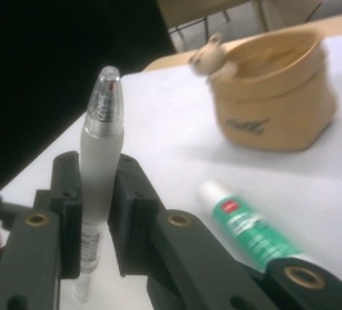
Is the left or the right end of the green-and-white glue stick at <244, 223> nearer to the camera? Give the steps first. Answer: Ends: left <204, 183>; right <293, 271>
Axis, right to left (right, down, forward): x=-0.41, y=-0.44, z=0.80
Result: The right end
